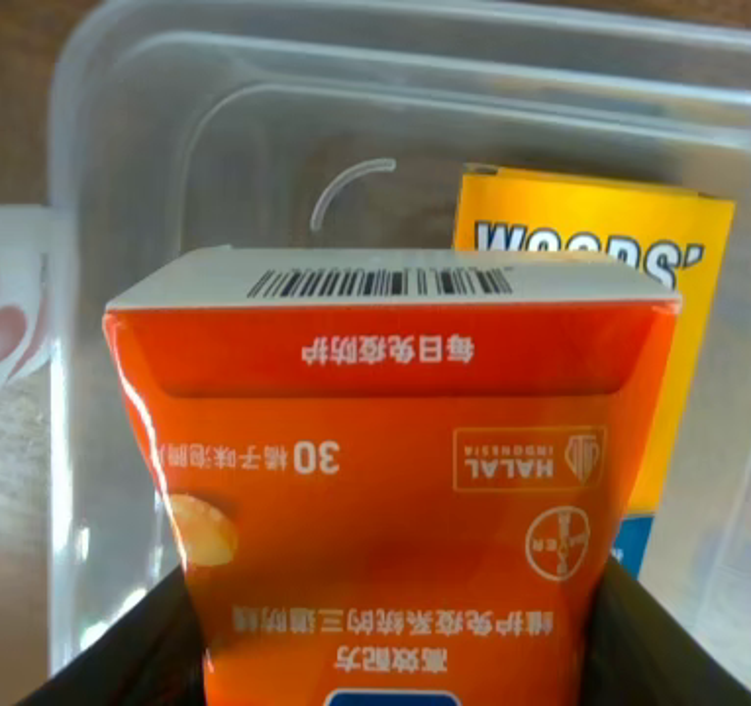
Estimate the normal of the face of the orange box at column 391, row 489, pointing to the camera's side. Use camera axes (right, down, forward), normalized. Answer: (-0.04, 0.17, -0.99)
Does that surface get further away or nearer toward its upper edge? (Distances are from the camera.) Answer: nearer
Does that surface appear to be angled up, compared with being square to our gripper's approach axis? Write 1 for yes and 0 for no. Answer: 1
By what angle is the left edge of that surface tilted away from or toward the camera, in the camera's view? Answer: 1 degree away from the camera
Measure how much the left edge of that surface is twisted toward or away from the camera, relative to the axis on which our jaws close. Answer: 3 degrees away from the camera
